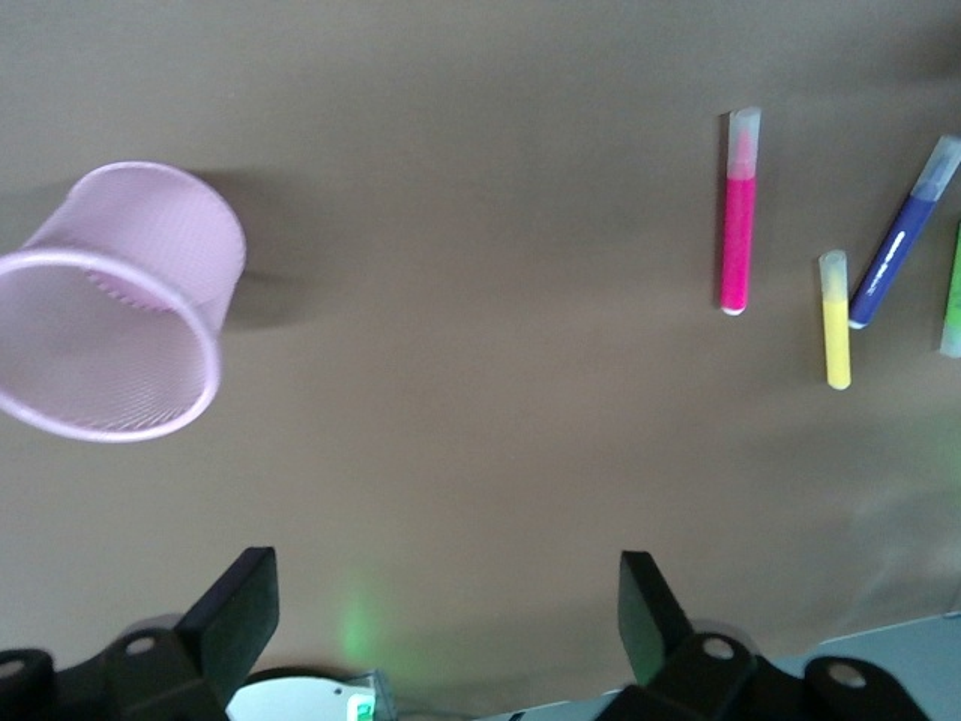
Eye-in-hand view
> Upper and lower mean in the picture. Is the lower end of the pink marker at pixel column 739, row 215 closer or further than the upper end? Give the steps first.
Ends: lower column 733, row 314; upper column 745, row 108
Axis, upper to lower (right, down, forward): (0.22, 0.75, 0.62)
Result: Further.
